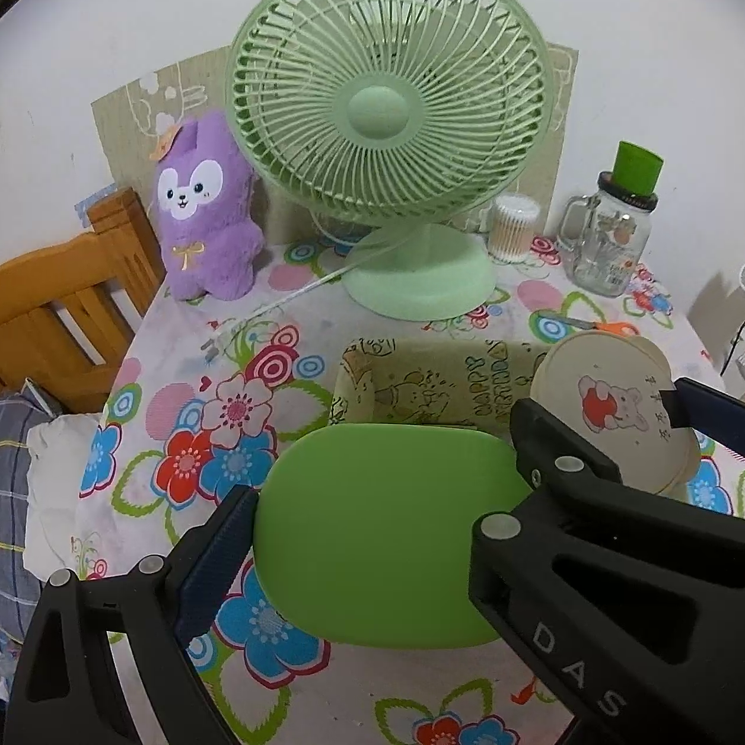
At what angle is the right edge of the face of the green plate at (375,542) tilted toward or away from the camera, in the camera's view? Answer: toward by 2 deg
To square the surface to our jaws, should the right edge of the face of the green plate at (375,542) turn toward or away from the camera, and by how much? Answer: 0 deg
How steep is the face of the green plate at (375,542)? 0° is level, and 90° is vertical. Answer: 9 deg
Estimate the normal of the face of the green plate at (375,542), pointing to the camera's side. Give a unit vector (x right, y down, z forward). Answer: [-0.04, -0.49, -0.87]
